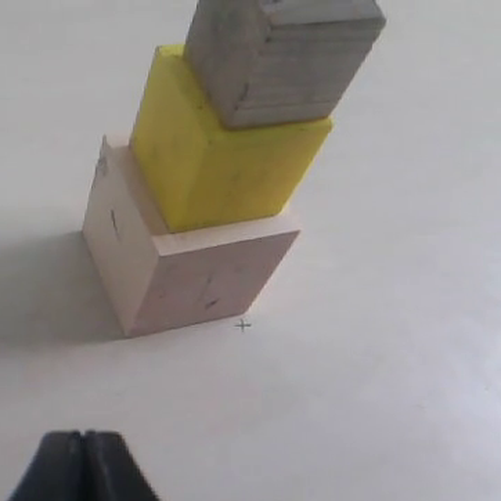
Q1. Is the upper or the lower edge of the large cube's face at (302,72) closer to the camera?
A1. the upper edge

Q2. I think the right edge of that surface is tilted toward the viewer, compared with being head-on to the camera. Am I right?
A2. no

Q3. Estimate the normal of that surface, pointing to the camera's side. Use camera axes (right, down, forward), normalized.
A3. (0.40, 0.79, -0.46)

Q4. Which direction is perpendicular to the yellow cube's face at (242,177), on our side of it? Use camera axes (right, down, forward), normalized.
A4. (0.42, 0.78, -0.46)

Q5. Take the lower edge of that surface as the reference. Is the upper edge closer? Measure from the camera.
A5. yes

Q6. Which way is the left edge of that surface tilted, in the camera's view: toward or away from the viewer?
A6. toward the viewer

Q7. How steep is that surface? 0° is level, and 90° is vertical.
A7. 90 deg

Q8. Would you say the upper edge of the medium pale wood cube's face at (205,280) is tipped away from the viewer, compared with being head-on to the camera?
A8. no

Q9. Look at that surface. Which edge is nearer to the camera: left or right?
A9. the left edge

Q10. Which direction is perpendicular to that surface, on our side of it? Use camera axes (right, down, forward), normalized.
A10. (0.43, 0.78, -0.45)

